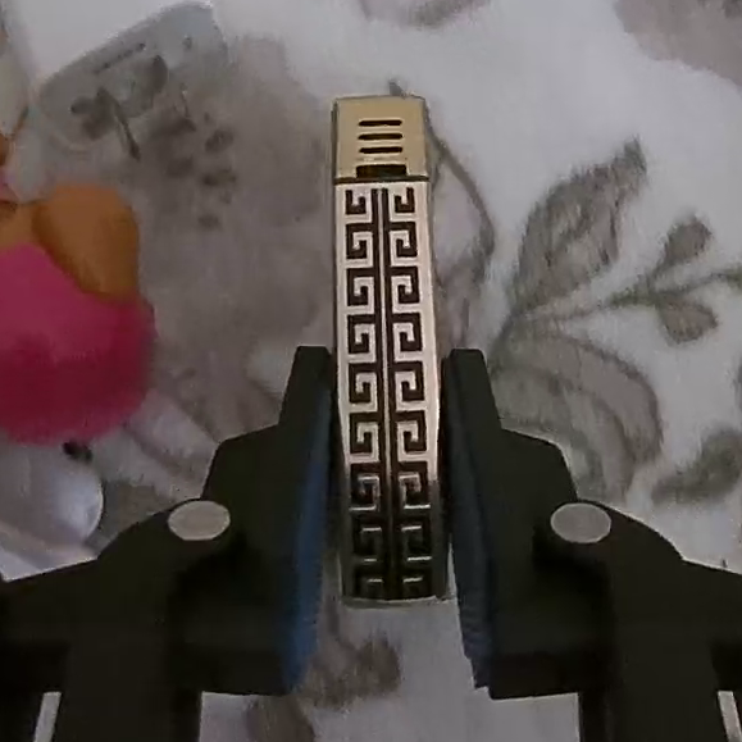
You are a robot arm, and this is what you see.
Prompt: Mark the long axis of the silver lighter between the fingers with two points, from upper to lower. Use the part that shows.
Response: 377,94 and 396,604

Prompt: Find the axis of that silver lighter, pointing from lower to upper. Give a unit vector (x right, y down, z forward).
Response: [-0.03, -0.98, 0.22]

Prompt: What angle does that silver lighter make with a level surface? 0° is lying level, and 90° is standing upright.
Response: 2°

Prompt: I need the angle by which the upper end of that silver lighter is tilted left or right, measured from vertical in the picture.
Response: 2° left

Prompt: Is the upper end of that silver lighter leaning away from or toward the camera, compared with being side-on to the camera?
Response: away from the camera

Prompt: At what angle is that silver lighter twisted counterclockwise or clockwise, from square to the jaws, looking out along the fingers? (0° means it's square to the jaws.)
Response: 3° counterclockwise

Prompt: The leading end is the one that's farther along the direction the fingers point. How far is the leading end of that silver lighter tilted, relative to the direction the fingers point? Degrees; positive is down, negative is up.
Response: -47

